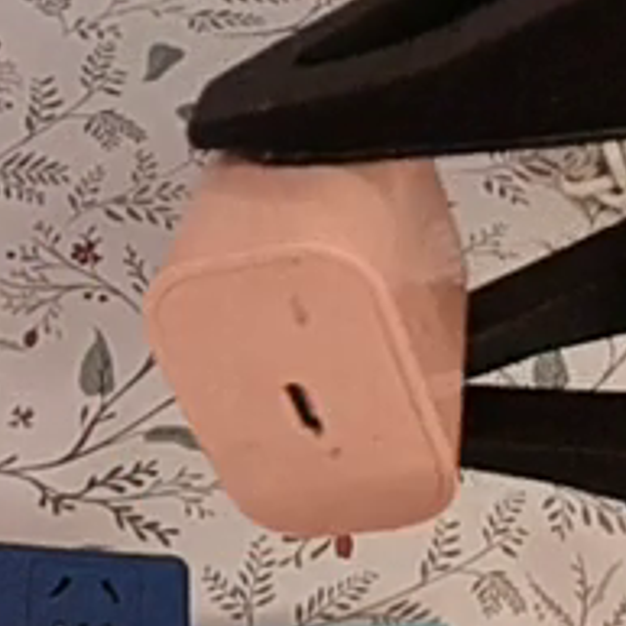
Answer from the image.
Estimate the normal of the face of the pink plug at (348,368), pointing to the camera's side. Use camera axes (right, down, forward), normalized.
(-0.16, 0.59, -0.79)

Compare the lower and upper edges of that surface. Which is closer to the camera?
upper

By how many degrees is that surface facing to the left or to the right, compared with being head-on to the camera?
left by 10°

